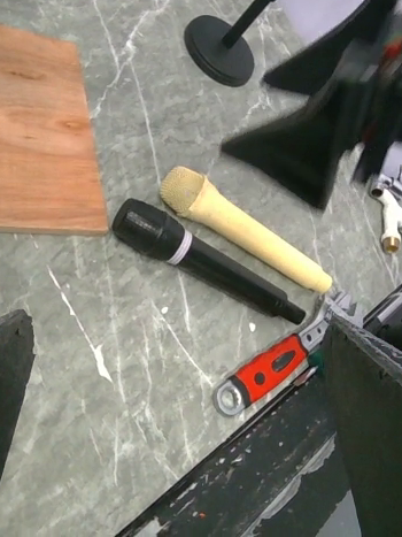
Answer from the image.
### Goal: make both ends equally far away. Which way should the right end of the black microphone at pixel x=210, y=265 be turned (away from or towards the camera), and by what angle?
turn it 26 degrees towards the camera

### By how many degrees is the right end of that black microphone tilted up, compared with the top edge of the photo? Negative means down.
-30

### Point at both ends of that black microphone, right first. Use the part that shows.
x=303, y=319 and x=118, y=211

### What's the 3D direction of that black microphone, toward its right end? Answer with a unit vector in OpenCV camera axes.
x=0.79, y=0.45, z=0.41

